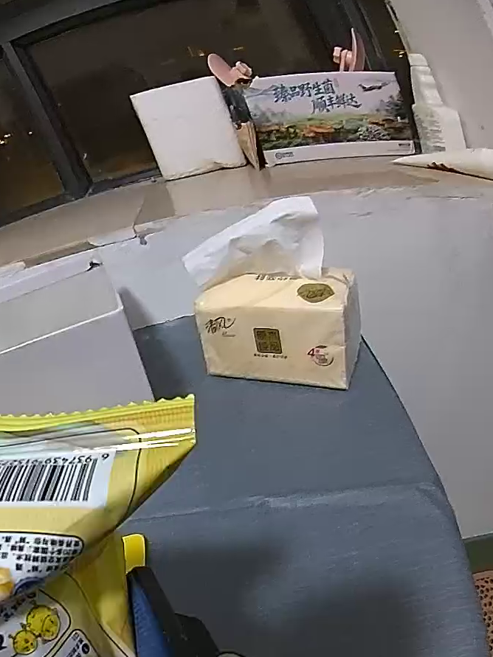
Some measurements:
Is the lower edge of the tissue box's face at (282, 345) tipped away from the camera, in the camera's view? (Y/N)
Y
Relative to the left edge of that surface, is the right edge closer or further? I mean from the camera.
Closer
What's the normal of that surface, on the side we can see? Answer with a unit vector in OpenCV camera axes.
(-0.32, 0.45, -0.83)
